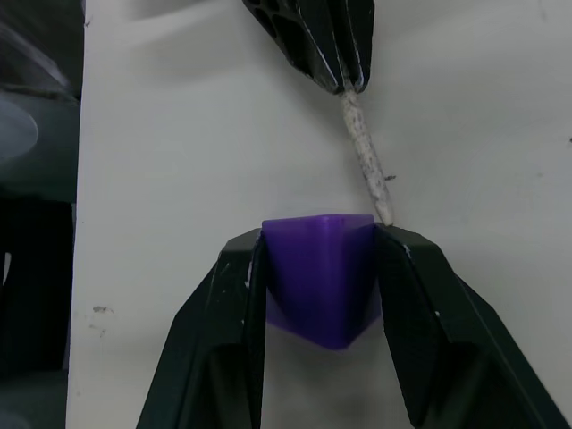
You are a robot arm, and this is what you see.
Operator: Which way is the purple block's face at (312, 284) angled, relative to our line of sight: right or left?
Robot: Left.
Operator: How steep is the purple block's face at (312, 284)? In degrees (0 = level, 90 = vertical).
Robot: 31°.
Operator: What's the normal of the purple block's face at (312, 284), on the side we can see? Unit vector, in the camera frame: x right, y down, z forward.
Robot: (-0.54, 0.06, -0.84)
